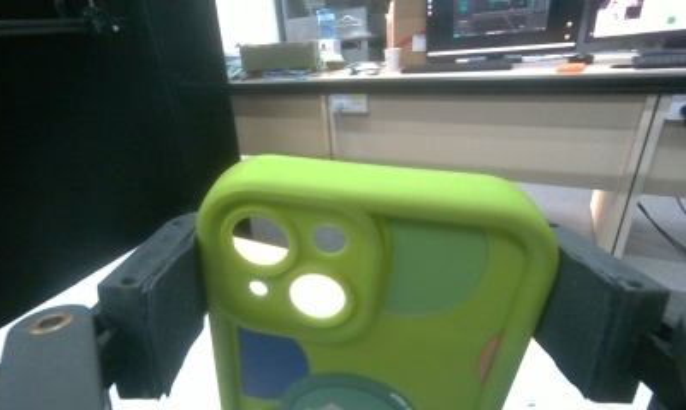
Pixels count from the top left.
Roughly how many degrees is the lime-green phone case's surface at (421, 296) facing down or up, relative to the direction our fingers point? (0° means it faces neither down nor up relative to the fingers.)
2° down
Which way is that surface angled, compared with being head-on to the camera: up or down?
Down
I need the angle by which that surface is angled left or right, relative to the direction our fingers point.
7° left
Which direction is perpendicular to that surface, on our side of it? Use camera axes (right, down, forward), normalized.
[-0.06, 0.33, -0.94]
